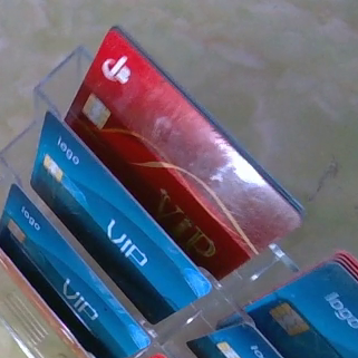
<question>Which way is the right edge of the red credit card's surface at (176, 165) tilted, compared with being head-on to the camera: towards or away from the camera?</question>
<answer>towards the camera</answer>
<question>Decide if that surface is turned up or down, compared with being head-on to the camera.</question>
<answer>down</answer>
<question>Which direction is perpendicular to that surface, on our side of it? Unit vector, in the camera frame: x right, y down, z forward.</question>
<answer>[-0.51, 0.35, -0.78]</answer>
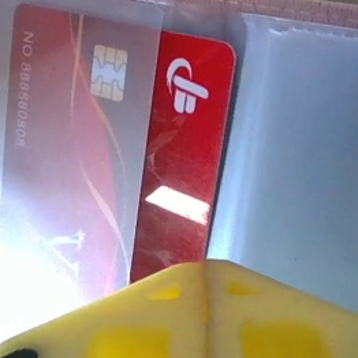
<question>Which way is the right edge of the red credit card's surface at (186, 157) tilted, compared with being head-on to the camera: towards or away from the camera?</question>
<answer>towards the camera</answer>
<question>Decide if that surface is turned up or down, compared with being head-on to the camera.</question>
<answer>down</answer>
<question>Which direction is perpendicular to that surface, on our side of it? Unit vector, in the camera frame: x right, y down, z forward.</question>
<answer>[-0.48, 0.29, -0.83]</answer>
